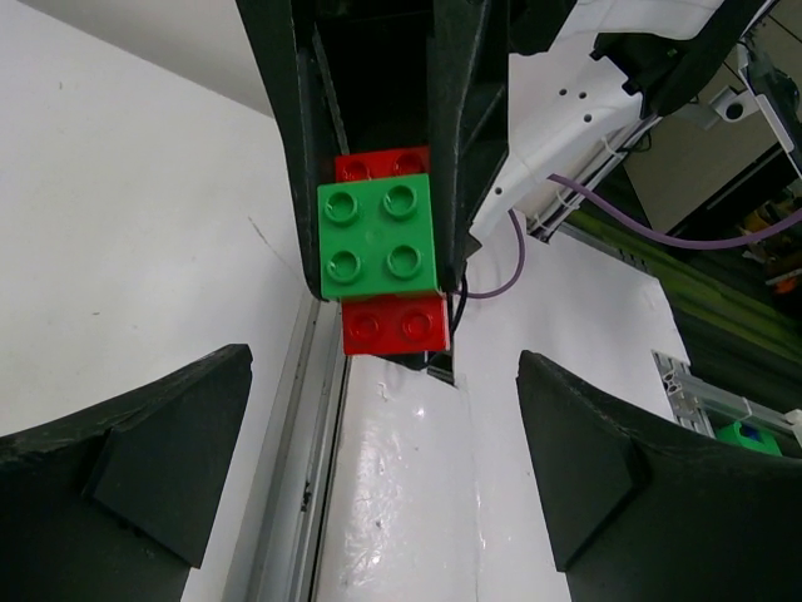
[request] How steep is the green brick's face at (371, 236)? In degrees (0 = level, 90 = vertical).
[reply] 51°
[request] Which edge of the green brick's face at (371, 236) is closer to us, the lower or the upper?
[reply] the lower edge
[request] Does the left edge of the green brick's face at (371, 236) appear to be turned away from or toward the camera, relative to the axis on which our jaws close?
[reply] away
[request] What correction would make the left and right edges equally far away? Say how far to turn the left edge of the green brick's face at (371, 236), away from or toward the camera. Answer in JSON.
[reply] {"turn": "toward", "degrees": 17}
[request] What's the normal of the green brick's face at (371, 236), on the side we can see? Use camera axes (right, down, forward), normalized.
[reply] x=-0.22, y=-0.11, z=-0.97
